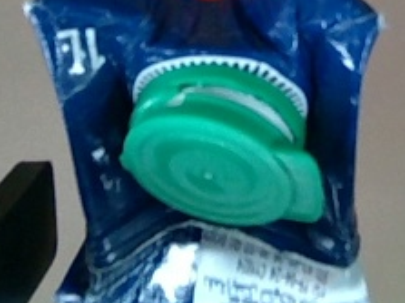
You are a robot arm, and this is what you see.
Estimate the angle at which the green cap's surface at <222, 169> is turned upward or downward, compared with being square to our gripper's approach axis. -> 29° down
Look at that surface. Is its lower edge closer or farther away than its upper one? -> farther away
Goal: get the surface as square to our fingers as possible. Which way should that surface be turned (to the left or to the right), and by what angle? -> turn it 13° right
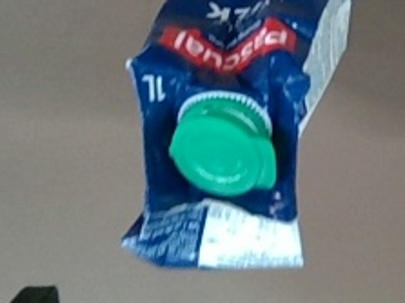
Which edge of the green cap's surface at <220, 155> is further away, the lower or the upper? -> lower
